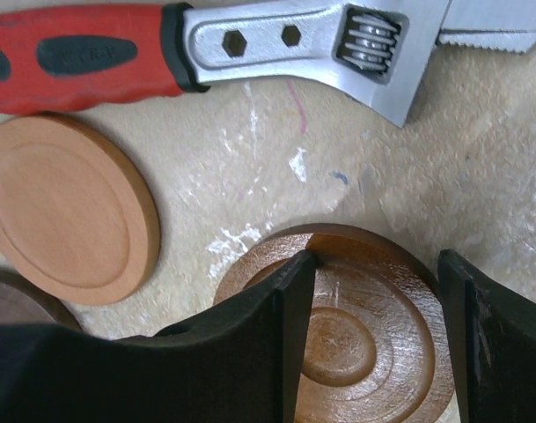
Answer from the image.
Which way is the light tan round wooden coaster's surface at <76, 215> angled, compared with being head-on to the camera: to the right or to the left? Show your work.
Normal (right, down, forward): x=-0.43, y=0.30, z=-0.85
Result: left

